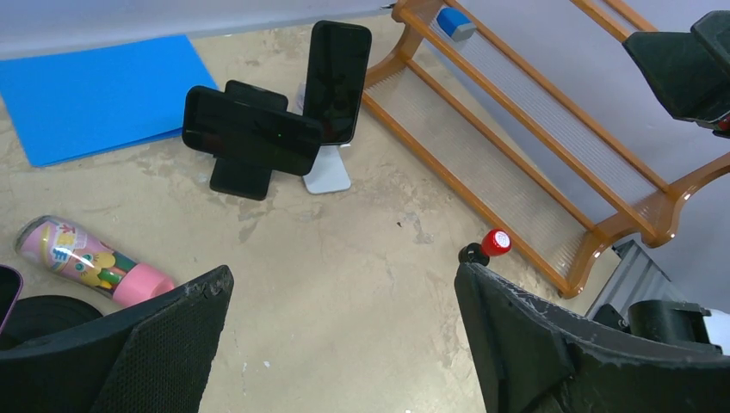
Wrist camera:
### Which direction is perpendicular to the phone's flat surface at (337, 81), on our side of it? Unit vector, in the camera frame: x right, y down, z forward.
x=0.44, y=0.56, z=-0.70

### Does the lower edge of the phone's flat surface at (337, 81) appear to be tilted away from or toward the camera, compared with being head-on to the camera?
away from the camera

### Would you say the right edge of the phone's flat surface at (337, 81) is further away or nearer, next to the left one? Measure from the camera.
further away

